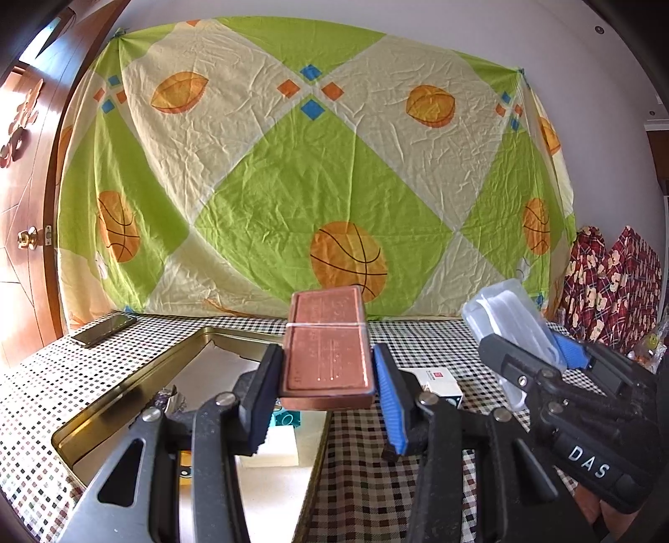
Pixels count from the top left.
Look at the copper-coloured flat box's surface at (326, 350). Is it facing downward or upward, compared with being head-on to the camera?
upward
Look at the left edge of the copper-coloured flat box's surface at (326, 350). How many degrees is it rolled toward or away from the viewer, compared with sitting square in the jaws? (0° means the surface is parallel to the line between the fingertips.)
7 degrees away from the viewer
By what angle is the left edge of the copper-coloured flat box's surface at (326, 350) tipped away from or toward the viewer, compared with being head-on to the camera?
8 degrees away from the viewer
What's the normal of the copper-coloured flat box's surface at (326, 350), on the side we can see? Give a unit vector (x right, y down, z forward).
(-0.09, -0.82, -0.57)
